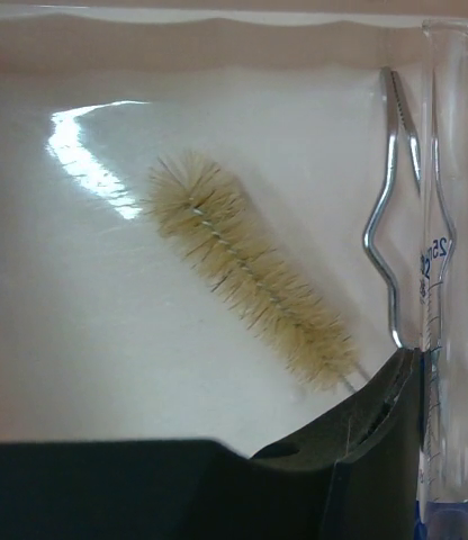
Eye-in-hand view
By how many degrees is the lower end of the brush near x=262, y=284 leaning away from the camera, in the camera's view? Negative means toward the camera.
7
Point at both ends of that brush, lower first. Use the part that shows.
x=353, y=391 and x=157, y=161
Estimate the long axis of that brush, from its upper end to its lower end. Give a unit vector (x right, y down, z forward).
[0.61, 0.79, 0.07]
